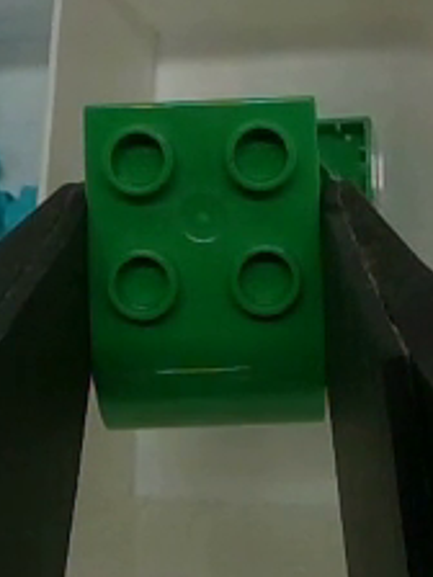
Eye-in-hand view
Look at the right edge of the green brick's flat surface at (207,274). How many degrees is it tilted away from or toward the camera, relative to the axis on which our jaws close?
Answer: 0°
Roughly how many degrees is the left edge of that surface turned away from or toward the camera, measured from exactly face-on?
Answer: Away by 2°
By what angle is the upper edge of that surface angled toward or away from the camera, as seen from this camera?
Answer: 0°
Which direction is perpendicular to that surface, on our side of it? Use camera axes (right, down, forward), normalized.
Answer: x=-0.03, y=0.01, z=-1.00
